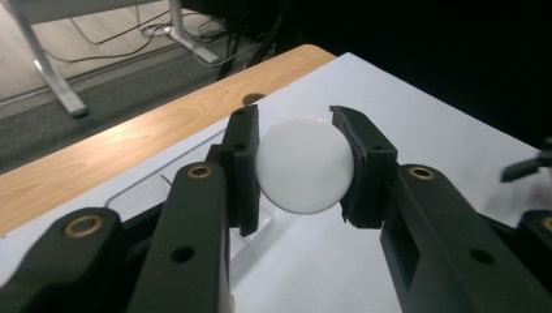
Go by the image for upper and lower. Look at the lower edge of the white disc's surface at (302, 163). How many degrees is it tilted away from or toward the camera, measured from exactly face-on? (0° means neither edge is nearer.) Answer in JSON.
{"direction": "toward", "degrees": 4}
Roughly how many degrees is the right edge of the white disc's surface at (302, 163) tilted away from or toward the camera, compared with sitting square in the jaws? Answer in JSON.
{"direction": "toward", "degrees": 1}
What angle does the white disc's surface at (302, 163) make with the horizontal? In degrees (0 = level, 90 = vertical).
38°
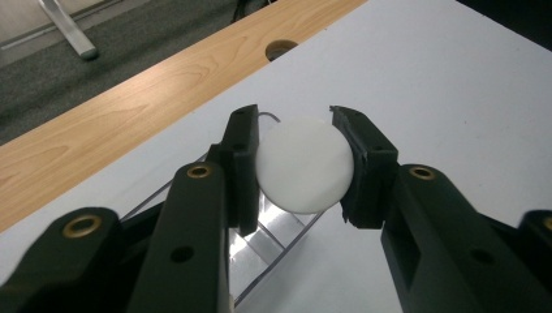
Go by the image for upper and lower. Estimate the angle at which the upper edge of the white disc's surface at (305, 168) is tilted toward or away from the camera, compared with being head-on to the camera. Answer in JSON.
{"direction": "away", "degrees": 10}
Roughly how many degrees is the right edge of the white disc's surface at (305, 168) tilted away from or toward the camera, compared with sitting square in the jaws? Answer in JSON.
{"direction": "toward", "degrees": 1}
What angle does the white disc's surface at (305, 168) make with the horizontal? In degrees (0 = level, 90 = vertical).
17°
